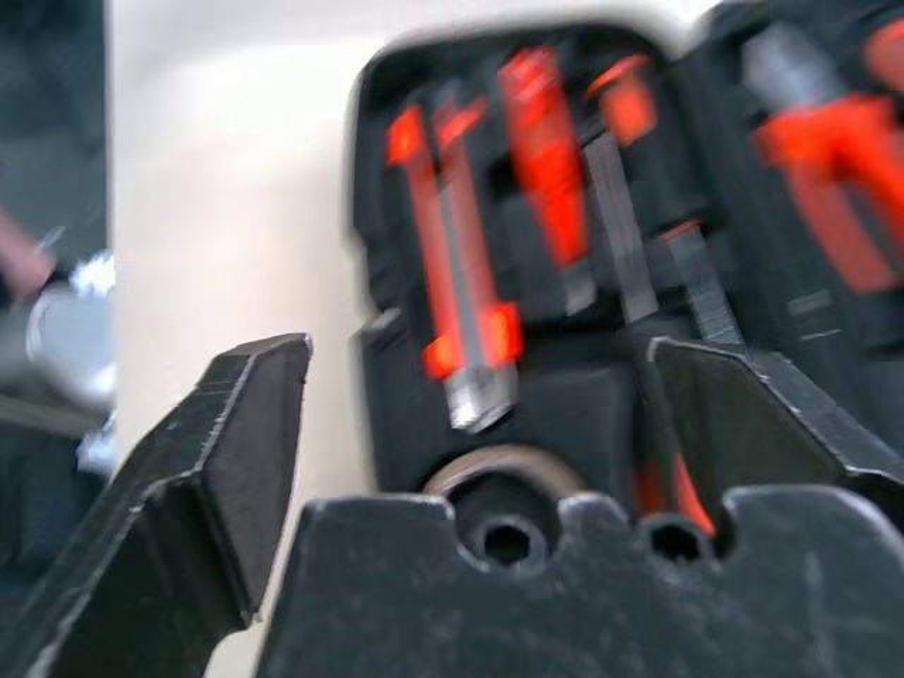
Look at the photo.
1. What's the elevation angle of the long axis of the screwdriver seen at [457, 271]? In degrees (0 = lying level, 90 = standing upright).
0°
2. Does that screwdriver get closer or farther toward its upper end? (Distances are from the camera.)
farther
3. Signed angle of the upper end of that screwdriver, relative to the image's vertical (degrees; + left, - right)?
12
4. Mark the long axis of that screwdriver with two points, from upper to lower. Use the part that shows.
[421, 103] and [491, 429]
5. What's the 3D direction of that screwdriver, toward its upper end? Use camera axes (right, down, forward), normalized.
x=-0.18, y=-0.89, z=0.42
